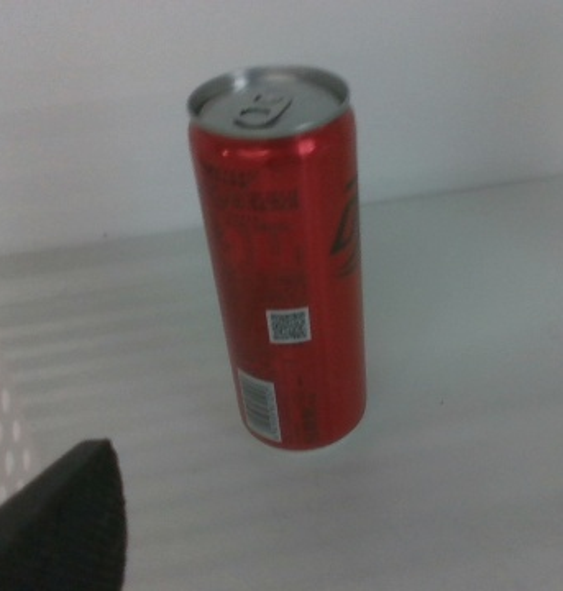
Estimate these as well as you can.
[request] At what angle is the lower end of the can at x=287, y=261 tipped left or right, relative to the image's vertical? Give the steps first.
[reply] Ends: lower x=304, y=450; upper x=269, y=65
Result: 5 deg right.
